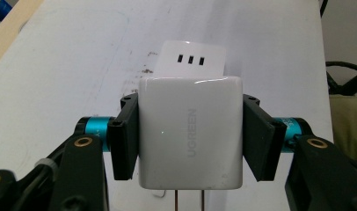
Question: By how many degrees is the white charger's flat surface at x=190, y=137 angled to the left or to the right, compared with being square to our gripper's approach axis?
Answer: to the left by 3°

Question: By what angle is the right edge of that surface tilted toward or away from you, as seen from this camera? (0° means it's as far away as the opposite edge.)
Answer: away from me by 3°

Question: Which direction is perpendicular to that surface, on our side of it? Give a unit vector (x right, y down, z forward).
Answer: [-0.01, 0.03, -1.00]

